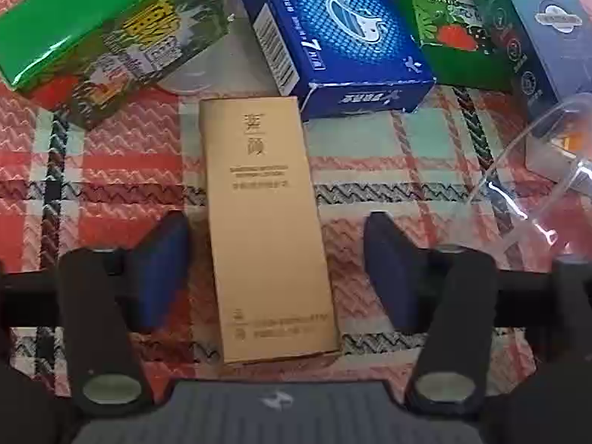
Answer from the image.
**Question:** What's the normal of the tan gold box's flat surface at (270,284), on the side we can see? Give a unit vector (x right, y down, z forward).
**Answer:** [0.11, -0.37, -0.92]

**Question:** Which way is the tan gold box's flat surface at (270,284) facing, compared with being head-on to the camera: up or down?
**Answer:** Up

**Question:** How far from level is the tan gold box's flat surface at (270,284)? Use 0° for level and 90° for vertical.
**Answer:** 7 deg

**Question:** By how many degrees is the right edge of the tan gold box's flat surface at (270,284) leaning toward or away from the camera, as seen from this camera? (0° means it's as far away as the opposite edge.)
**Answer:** Away by 4 deg

